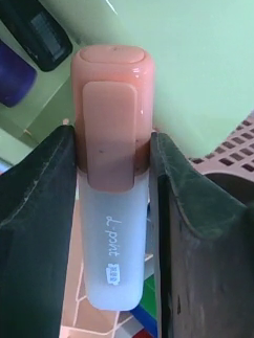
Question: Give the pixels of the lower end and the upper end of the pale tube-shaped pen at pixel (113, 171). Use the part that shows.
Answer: (111, 310) and (116, 45)

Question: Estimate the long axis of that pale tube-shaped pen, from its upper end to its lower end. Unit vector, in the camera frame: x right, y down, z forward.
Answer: x=-0.03, y=0.77, z=0.64

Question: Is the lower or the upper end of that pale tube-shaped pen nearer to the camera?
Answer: The upper end

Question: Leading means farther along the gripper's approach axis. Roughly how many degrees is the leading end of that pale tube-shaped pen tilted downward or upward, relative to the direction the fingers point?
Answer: 69 degrees upward

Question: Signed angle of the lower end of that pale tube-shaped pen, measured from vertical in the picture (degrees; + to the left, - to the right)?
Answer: 1

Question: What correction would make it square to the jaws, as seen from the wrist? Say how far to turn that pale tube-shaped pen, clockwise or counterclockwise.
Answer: Turn it 3 degrees counterclockwise

